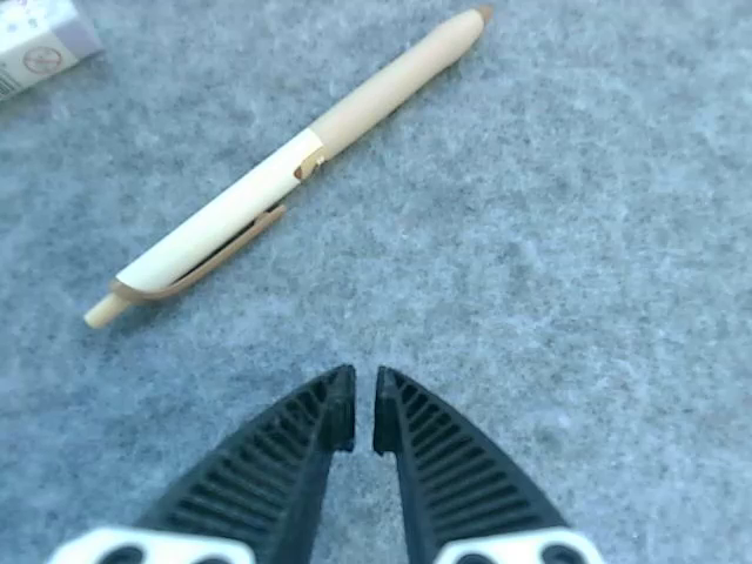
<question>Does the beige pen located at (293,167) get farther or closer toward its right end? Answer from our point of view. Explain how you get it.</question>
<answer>Ends: right (491,4); left (93,329)
Axis, left to right (right, down, forward): (0.74, -0.66, 0.12)
Result: Farther.</answer>
